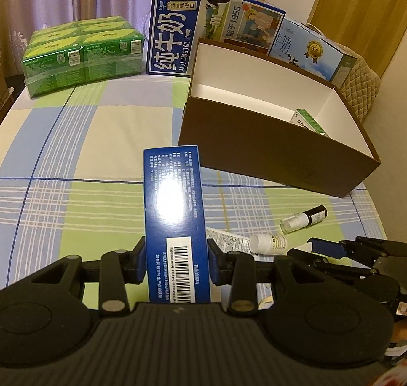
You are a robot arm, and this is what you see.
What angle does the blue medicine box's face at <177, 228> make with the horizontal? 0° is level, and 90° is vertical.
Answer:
17 degrees
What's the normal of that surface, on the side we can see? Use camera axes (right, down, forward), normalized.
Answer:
x=0.12, y=-0.27, z=-0.95
